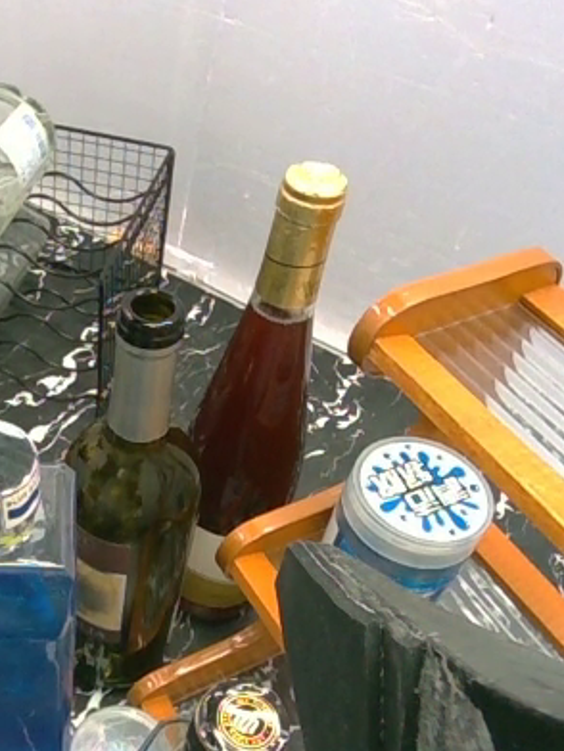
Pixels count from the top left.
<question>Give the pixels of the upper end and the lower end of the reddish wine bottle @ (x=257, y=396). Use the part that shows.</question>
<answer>(x=324, y=163) and (x=192, y=615)</answer>
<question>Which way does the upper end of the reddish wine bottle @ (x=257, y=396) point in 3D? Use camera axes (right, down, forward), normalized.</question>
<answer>x=0.24, y=-0.80, z=-0.56</answer>
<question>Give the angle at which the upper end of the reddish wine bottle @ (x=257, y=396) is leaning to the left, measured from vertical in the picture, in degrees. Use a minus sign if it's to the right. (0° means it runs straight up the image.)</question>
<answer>-16</answer>
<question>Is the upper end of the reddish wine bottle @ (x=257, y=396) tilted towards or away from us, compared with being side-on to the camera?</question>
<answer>Towards</answer>
